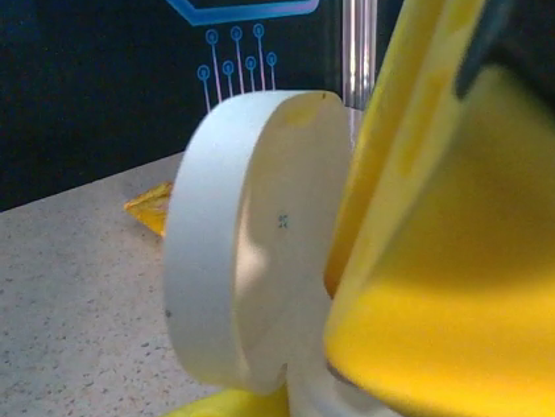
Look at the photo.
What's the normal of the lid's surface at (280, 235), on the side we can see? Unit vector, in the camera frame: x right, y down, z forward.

x=0.93, y=0.04, z=-0.37

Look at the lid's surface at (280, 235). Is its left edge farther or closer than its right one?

closer

